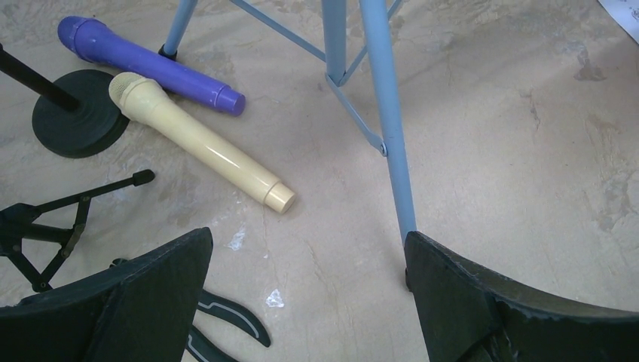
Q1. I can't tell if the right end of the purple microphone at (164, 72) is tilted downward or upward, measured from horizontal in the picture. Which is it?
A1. down

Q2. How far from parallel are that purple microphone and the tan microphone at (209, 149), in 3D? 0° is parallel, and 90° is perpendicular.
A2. 10 degrees

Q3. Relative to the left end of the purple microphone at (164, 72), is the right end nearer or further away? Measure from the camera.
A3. nearer

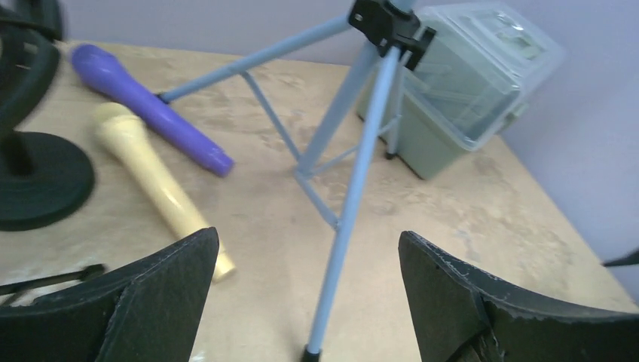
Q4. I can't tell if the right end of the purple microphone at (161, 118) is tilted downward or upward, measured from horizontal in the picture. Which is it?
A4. down

